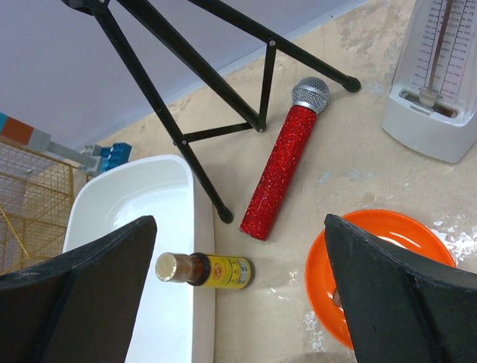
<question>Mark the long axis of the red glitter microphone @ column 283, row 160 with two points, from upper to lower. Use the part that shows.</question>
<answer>column 317, row 78 and column 252, row 236</answer>
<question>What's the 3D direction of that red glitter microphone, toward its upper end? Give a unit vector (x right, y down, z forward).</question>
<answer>(0.39, -0.92, 0.04)</answer>
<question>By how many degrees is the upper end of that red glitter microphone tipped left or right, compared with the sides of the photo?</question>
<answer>22 degrees right</answer>
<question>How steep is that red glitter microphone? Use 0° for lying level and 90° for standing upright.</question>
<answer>3 degrees</answer>
